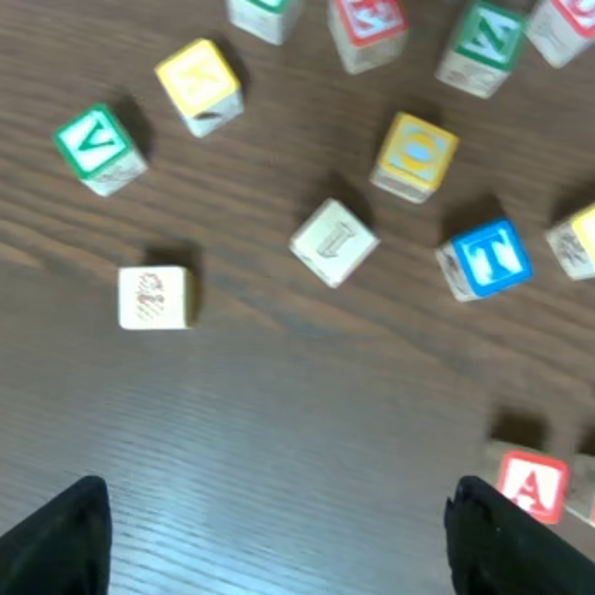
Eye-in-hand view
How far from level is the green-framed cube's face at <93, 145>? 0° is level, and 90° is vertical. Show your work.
Normal (right, down, forward): x=0.01, y=-0.06, z=-1.00
Up: x=0.02, y=-0.07, z=-1.00
Result: 1°.
